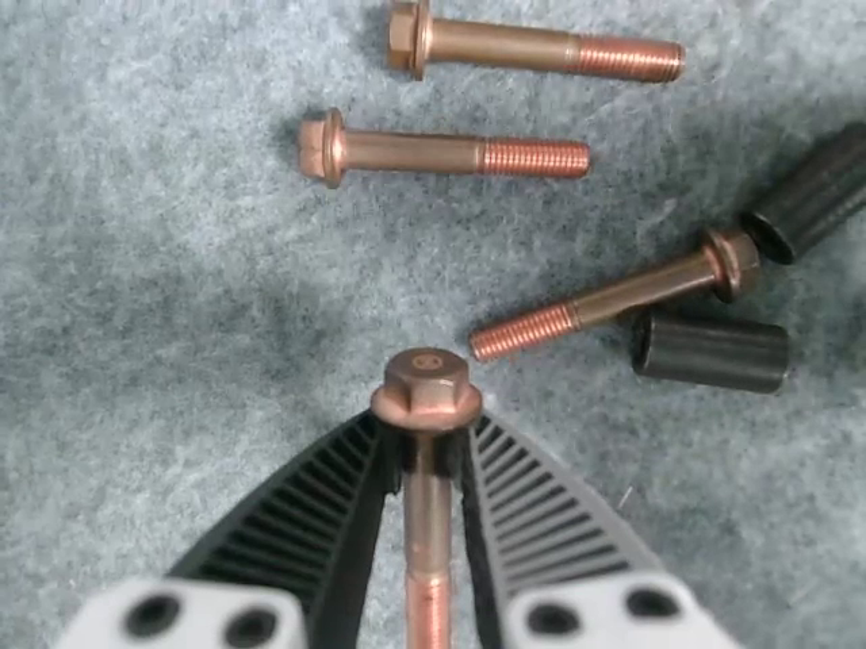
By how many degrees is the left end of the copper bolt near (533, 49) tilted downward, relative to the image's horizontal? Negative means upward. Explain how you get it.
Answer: Ends: left (389, 33); right (684, 65)
Result: -6
